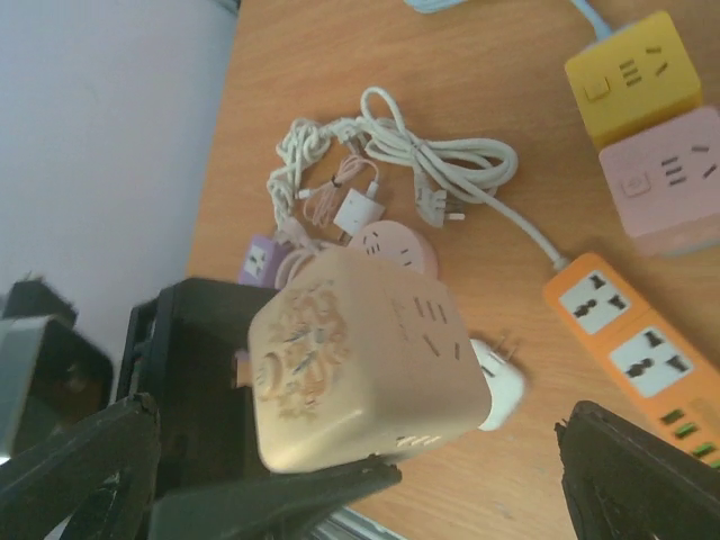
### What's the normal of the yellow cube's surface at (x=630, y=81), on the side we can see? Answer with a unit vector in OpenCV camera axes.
[-0.62, -0.15, -0.77]

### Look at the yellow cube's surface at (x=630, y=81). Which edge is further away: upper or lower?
upper

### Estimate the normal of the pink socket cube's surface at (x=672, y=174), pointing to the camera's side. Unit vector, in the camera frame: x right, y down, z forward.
[-0.62, -0.17, -0.77]

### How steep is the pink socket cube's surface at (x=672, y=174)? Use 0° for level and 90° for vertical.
0°

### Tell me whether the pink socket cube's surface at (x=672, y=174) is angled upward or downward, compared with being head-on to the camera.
up

